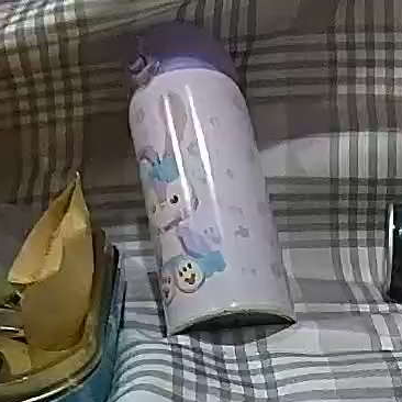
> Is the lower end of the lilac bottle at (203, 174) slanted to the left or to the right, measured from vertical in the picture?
right
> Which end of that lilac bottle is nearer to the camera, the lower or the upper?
lower
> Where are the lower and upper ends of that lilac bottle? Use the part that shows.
(235, 328) and (165, 23)
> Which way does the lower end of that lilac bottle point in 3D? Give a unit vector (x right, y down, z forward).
(0.16, 0.86, -0.49)
